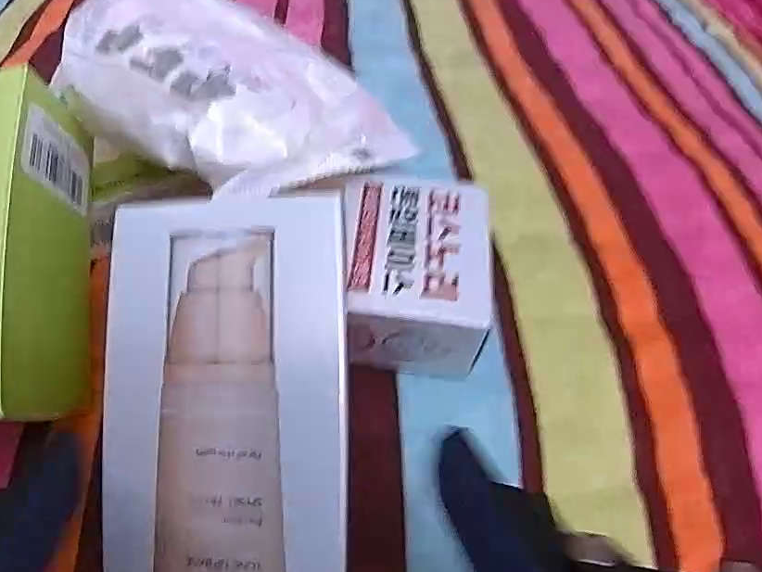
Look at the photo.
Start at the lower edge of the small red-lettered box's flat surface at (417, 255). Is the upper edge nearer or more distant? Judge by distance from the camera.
more distant
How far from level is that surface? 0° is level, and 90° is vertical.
6 deg
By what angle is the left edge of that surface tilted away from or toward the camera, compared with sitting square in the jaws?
1 deg away from the camera
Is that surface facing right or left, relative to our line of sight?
right
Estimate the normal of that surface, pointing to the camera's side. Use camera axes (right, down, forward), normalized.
(0.16, -0.54, -0.82)
